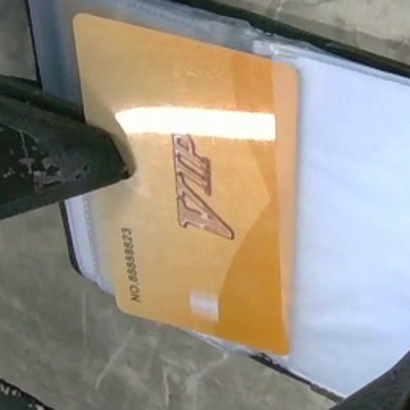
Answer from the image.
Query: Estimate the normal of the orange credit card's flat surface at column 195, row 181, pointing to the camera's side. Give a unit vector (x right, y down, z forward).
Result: (-0.69, 0.34, -0.64)
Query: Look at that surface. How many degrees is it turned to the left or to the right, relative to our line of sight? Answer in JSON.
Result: {"direction": "left", "degrees": 47}
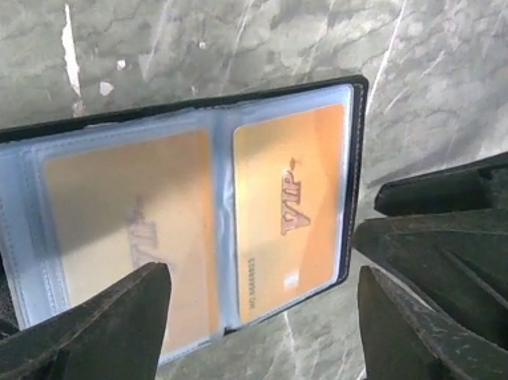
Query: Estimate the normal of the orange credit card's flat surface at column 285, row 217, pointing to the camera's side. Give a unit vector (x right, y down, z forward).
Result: (0.56, 0.33, -0.76)
